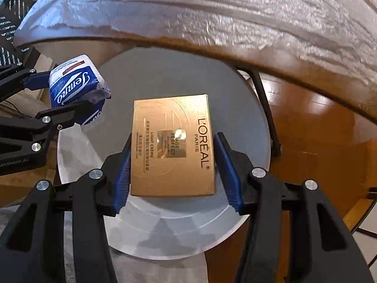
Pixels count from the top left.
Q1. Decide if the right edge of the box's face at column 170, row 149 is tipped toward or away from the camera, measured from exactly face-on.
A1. Toward the camera.

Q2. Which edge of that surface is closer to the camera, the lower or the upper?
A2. The lower edge.

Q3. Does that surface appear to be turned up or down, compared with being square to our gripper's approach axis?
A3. Up.

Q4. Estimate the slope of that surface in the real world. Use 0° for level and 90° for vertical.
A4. 7 deg.

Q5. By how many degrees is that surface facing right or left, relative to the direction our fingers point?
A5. Left by 12 deg.

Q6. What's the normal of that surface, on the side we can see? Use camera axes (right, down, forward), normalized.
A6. [-0.10, -0.22, -0.97]

